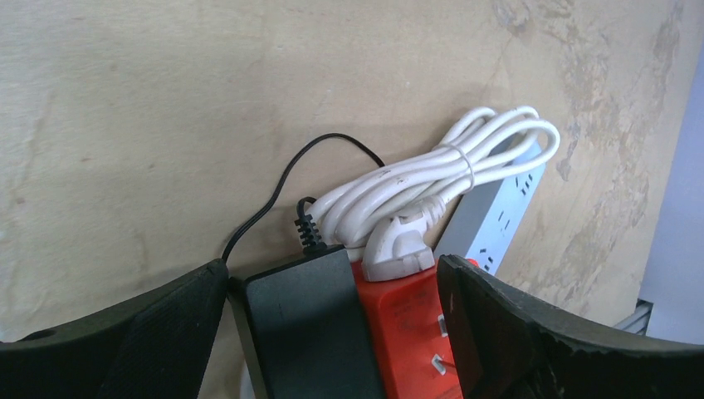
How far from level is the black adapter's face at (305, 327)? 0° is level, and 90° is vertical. 22°.
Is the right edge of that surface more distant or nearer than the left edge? More distant.
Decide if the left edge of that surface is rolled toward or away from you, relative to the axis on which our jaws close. Toward.
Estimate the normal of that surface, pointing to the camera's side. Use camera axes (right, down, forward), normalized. [0.42, -0.14, -0.89]
